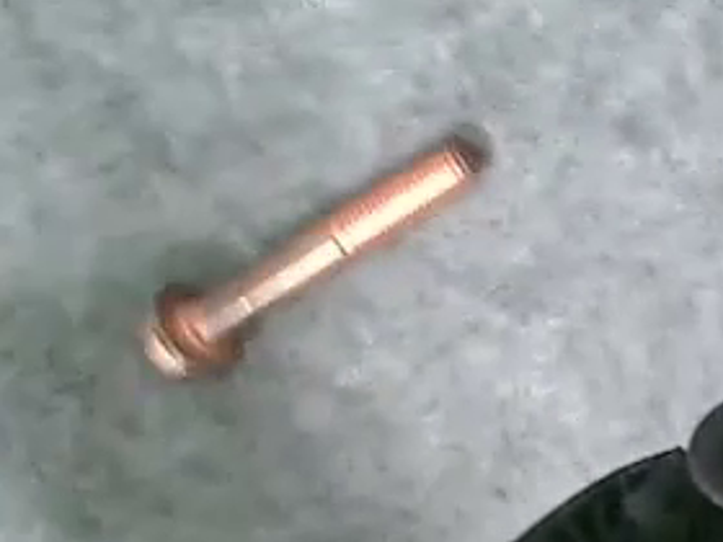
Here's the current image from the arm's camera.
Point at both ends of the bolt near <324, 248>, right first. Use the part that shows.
<481, 146> and <151, 361>

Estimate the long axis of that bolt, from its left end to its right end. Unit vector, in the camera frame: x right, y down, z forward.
(0.72, -0.51, -0.47)

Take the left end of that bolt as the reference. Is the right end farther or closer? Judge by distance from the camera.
closer

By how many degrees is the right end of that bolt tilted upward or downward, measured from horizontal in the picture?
upward by 33°

